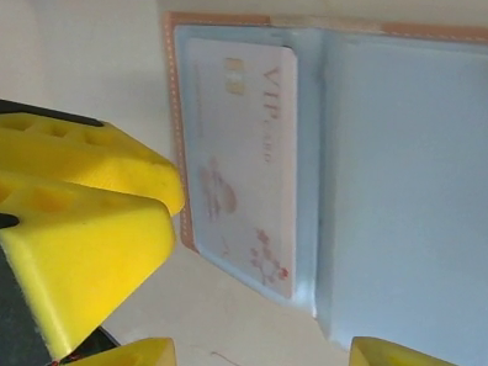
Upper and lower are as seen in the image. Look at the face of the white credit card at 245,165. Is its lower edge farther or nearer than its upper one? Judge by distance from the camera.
Farther.
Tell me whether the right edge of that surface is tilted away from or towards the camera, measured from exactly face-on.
Towards the camera.
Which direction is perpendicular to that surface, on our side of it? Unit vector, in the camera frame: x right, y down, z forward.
x=-0.78, y=0.25, z=-0.57
